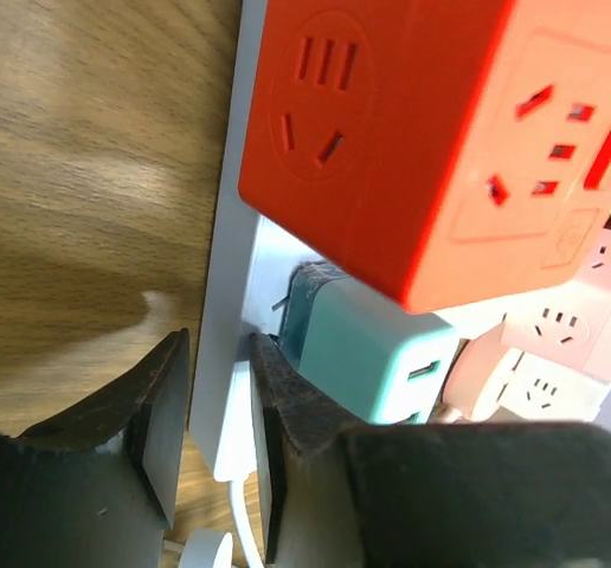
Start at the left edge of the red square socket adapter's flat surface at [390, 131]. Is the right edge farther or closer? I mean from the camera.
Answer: Closer.
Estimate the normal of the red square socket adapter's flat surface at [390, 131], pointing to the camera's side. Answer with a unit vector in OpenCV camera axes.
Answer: x=-0.74, y=0.18, z=-0.65
